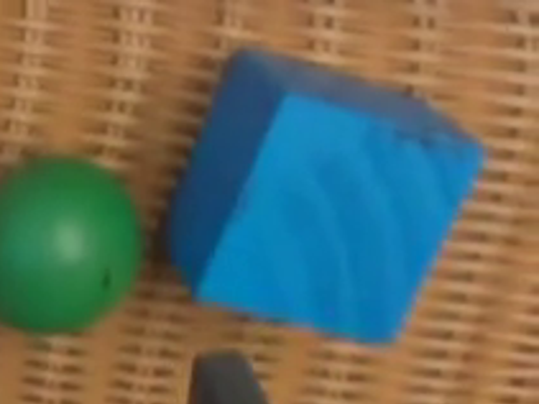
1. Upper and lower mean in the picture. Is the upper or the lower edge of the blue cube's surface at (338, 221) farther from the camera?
Lower.
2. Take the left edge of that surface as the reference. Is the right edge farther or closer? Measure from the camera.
Farther.
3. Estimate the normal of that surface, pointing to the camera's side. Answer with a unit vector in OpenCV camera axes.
x=0.17, y=0.33, z=-0.93
